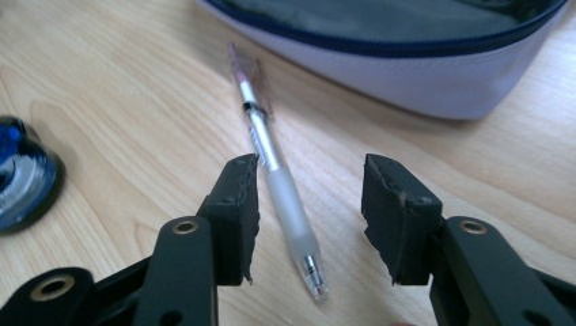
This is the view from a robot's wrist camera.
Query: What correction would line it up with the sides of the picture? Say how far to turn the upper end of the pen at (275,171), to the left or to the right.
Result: turn it to the right by 20°
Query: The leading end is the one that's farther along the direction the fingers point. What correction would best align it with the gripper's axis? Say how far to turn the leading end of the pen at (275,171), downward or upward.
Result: turn it downward by 41°
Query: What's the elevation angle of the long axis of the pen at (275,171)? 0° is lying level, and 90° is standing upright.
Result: 0°
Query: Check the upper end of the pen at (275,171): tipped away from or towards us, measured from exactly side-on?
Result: away from us
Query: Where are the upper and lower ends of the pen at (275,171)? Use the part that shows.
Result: (229,45) and (322,300)
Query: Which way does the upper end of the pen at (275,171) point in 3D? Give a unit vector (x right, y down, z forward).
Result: x=-0.32, y=-0.81, z=0.50
